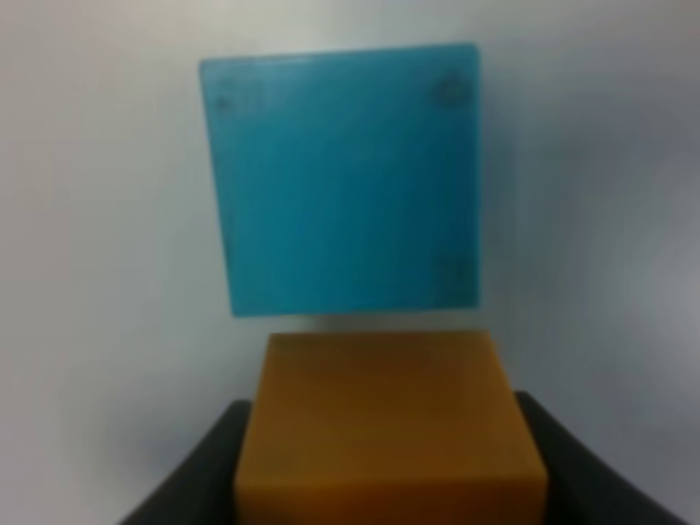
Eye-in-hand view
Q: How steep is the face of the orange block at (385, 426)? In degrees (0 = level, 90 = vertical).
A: 81 degrees
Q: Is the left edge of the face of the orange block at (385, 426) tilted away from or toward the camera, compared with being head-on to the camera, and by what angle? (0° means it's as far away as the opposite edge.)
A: toward by 2 degrees
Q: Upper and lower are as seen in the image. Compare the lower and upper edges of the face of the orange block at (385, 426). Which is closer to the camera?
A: lower
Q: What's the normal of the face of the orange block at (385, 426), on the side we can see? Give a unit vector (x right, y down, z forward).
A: (0.00, -0.90, -0.44)
